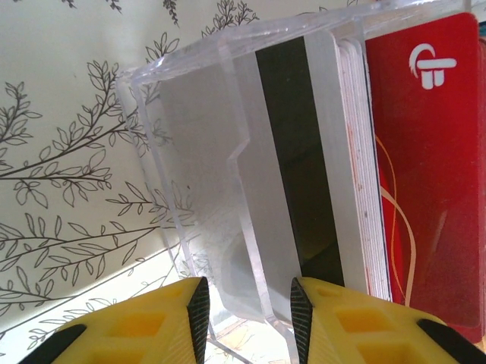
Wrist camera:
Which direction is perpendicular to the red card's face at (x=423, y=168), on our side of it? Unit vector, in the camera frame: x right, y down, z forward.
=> x=-0.49, y=0.35, z=-0.80
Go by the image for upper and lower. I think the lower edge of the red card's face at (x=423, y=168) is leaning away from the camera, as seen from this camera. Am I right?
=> Yes
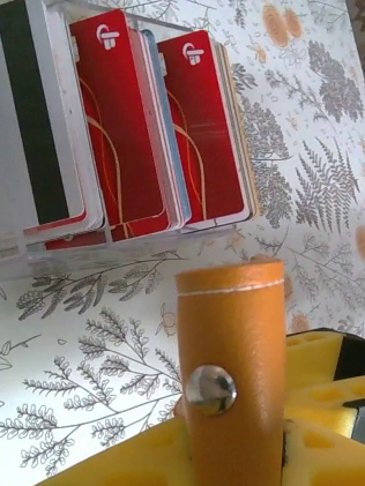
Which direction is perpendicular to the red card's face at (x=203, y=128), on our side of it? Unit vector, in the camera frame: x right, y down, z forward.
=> x=-0.19, y=-0.04, z=-0.98
